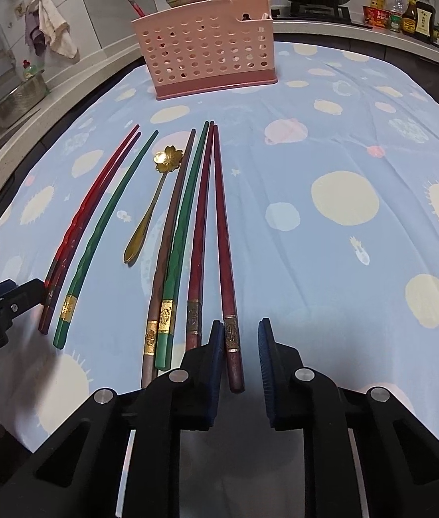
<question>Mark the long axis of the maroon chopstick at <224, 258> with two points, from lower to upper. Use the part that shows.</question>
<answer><238, 393> and <215, 124></answer>
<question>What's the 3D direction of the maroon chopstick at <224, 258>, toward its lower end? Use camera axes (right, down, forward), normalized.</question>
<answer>x=0.06, y=0.85, z=-0.52</answer>
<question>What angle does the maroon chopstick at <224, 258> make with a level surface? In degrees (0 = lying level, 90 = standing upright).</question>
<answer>1 degree.</answer>
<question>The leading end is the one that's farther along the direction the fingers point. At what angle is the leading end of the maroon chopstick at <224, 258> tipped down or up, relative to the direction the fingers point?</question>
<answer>Up by 46 degrees.</answer>
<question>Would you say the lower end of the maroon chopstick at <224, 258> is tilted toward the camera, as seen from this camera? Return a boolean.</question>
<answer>True</answer>
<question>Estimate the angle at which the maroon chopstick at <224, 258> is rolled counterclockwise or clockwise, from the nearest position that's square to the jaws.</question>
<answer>Counterclockwise by 9 degrees.</answer>
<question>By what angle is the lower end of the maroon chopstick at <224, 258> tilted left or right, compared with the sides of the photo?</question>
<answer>Right by 5 degrees.</answer>
